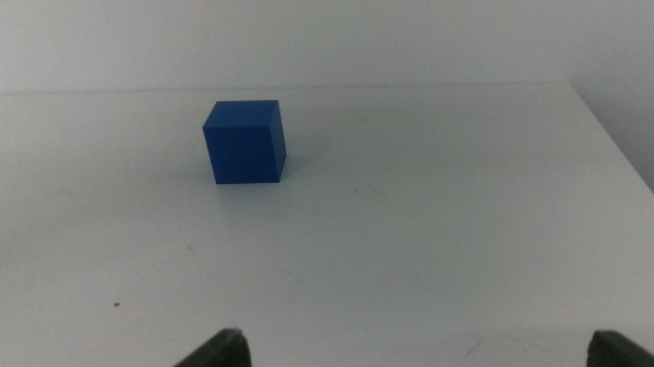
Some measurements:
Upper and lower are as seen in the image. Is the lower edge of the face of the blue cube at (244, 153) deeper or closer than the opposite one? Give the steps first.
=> Normal (right, down, forward): (-0.04, 0.59, -0.81)
Result: deeper
